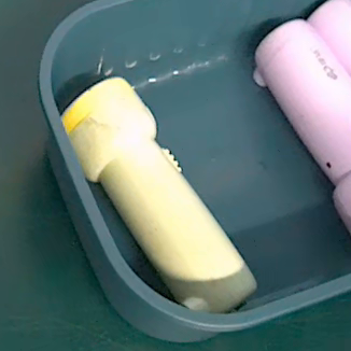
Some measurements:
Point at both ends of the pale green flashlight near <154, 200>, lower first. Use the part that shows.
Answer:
<226, 315> and <85, 90>
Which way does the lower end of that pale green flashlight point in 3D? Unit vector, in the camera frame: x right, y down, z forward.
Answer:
[0.55, 0.83, -0.10]
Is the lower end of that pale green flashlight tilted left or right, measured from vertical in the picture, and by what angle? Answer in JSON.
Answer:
{"direction": "right", "degrees": 32}
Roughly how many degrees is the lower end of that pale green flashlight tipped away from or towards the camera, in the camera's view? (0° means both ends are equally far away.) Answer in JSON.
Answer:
{"direction": "towards", "degrees": 5}
